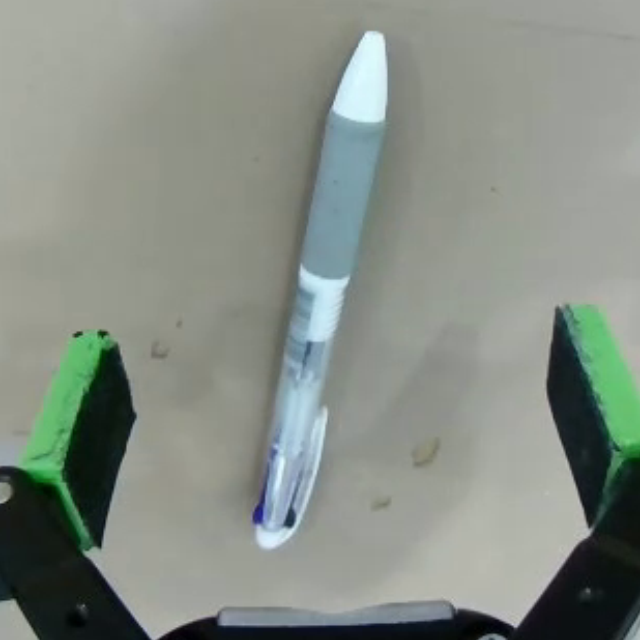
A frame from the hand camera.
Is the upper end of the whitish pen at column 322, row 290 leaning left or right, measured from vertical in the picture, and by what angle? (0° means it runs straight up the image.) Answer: right by 11°
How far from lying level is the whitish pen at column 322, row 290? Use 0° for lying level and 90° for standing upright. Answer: 0°
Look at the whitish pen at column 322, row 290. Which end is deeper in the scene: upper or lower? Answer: the lower end
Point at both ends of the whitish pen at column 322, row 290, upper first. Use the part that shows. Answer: column 371, row 31 and column 272, row 549
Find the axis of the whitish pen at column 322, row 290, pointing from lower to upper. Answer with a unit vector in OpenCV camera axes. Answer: x=0.16, y=-0.80, z=-0.58
